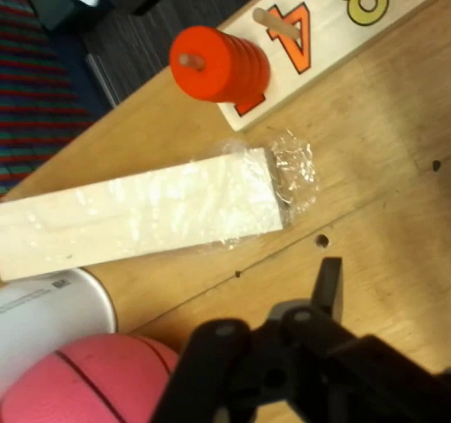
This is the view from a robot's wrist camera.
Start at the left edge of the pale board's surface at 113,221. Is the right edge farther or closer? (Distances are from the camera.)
Closer

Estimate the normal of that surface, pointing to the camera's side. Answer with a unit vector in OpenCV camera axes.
x=-0.40, y=0.18, z=-0.90

